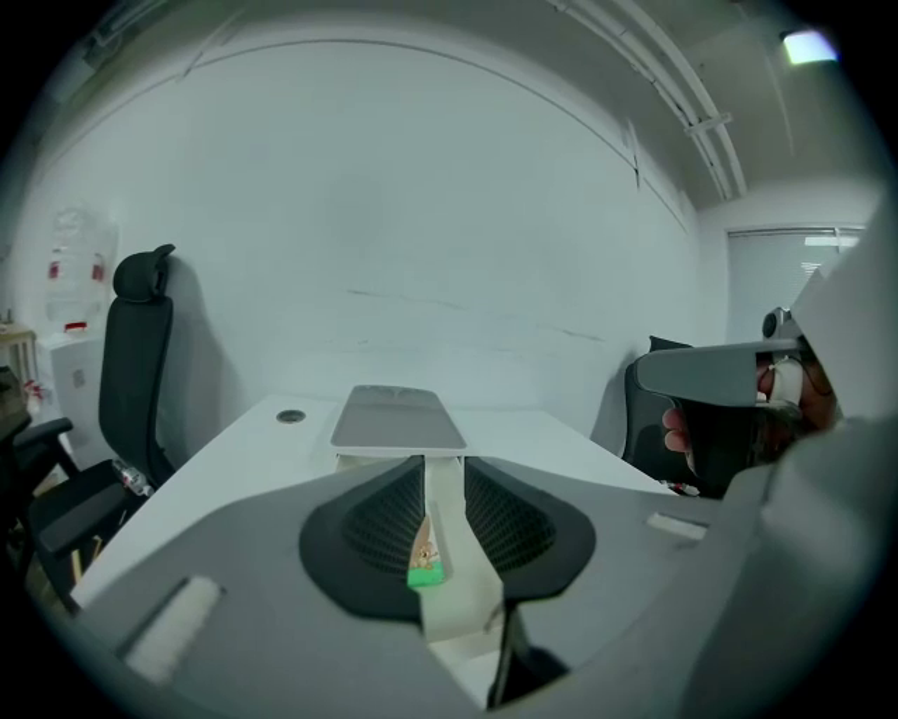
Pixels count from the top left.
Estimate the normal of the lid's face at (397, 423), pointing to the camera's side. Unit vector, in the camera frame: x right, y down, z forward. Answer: (0.16, -0.97, -0.18)
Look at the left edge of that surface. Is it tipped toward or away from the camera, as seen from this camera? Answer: toward the camera
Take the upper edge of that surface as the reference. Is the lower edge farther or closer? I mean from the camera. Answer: closer
